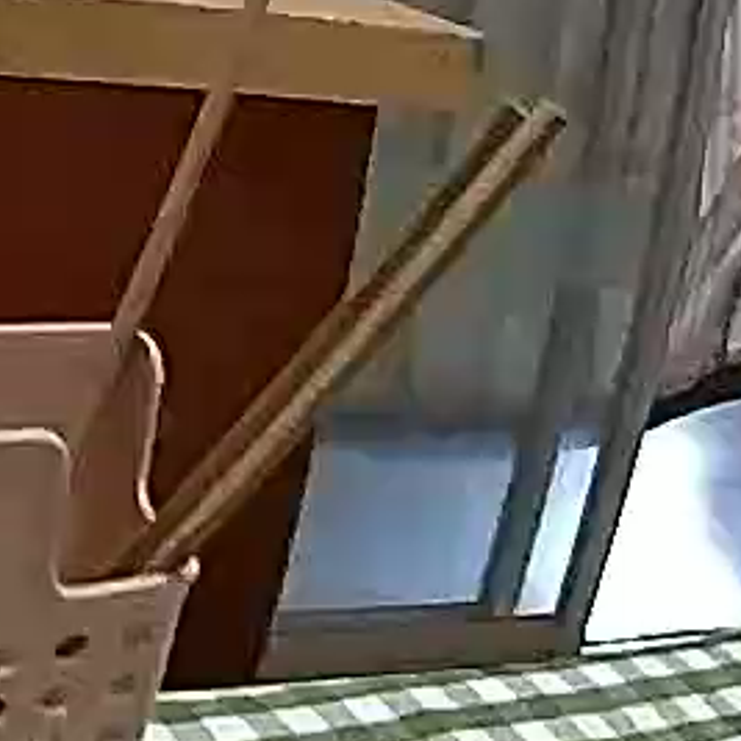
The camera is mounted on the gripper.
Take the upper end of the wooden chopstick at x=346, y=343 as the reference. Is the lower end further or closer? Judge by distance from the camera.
Further.
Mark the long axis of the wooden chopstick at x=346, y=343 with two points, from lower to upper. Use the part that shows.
x=131, y=578 and x=548, y=99
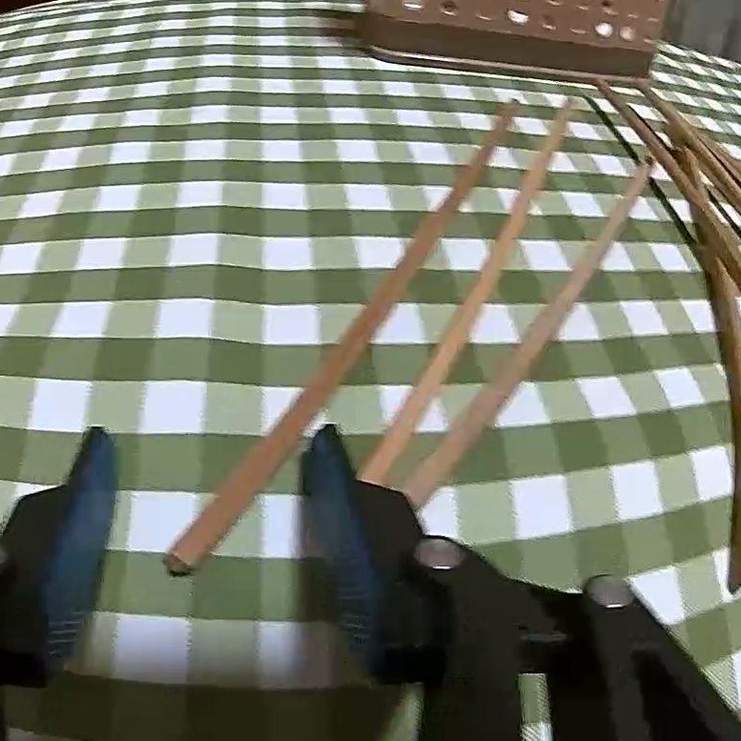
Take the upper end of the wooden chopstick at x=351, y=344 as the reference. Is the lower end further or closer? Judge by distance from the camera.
Closer.
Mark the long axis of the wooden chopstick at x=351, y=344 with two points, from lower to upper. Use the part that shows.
x=170, y=572 and x=513, y=103
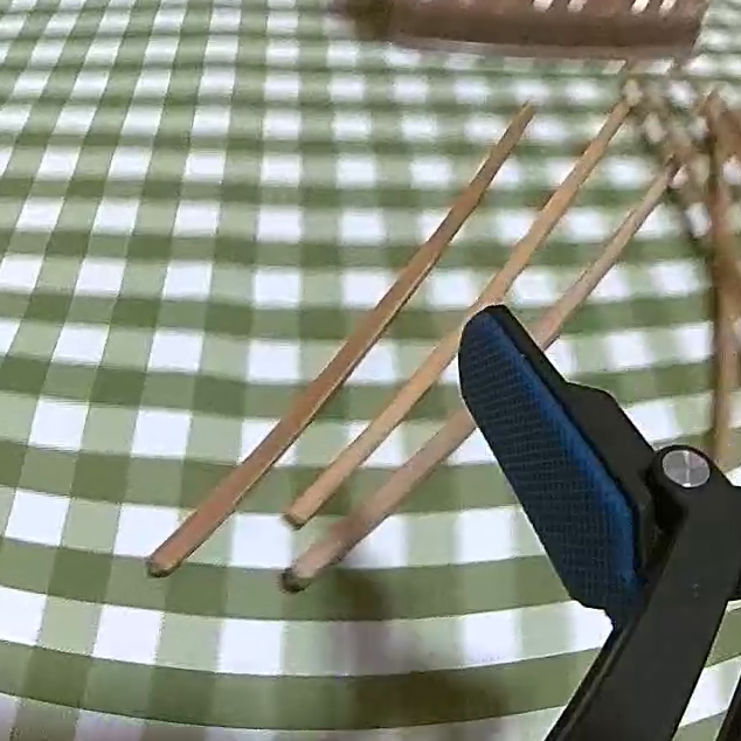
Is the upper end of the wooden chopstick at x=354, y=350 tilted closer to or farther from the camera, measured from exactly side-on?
Farther from the camera.
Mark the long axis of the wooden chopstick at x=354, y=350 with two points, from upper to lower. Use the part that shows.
x=531, y=105 and x=150, y=572
